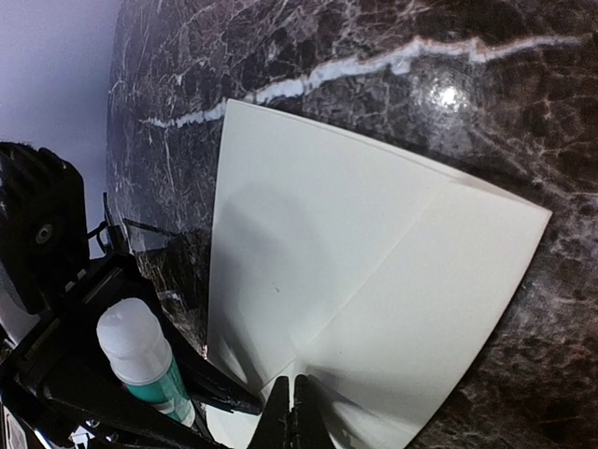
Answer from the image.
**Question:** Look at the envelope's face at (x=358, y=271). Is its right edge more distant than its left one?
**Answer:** no

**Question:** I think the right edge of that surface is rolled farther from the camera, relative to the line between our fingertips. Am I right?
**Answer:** no

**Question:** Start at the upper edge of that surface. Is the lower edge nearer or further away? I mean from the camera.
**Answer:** further away

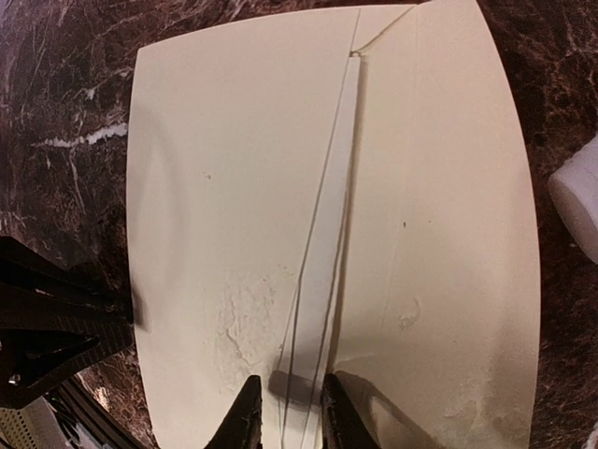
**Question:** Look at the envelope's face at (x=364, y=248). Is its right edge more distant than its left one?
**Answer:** no

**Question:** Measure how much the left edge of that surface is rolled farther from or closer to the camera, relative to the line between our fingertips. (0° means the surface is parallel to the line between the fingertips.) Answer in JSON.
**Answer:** {"direction": "farther", "degrees": 26}

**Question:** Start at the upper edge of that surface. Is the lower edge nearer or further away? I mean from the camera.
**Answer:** further away

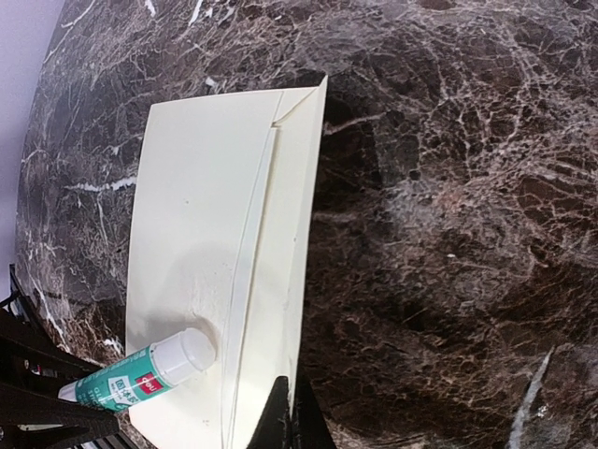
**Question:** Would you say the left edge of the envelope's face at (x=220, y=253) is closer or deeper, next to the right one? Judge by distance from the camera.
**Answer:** deeper

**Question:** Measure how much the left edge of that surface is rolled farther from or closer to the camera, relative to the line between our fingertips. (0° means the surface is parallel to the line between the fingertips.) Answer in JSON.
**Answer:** {"direction": "farther", "degrees": 30}

